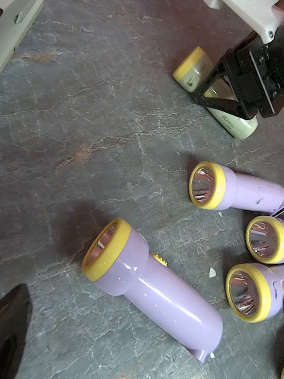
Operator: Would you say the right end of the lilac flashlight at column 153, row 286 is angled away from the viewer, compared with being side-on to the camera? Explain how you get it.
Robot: Ends: right column 218, row 344; left column 96, row 237
Axis, left to right (right, down, forward): (0.70, 0.65, 0.28)
Result: Yes
